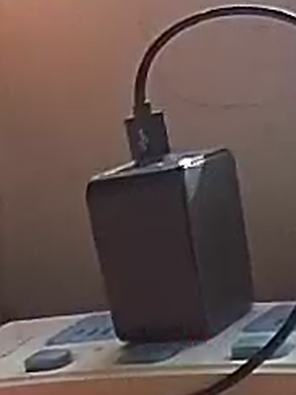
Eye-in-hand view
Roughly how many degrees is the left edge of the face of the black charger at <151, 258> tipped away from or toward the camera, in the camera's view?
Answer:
26° away
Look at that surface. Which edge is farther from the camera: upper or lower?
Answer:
lower
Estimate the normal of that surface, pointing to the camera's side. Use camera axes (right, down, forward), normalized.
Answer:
[-0.42, 0.23, -0.88]
